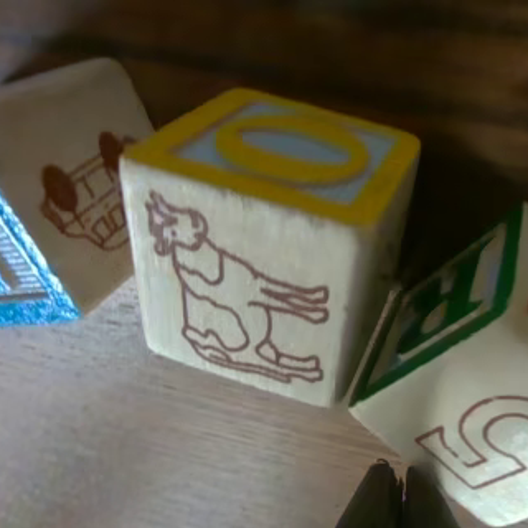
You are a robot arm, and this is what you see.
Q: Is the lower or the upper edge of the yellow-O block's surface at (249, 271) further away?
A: Lower
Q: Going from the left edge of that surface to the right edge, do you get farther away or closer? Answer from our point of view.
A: Closer
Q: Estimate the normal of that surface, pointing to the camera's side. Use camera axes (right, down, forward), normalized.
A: x=-0.41, y=0.50, z=-0.77
